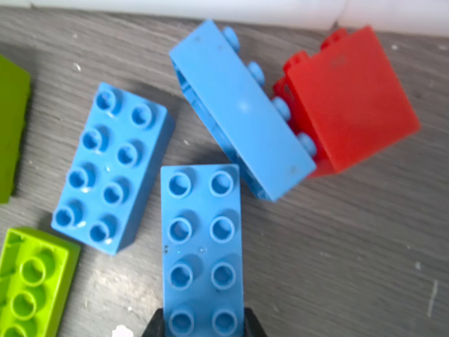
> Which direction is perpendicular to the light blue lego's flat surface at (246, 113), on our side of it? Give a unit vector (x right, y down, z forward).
[0.02, -0.09, -1.00]
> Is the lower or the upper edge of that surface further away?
Upper
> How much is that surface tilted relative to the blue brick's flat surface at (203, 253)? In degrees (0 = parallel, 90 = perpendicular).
5 degrees
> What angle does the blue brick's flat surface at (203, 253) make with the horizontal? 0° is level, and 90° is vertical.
5 degrees
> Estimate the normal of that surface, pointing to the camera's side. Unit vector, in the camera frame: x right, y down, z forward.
[0.06, -0.17, -0.98]
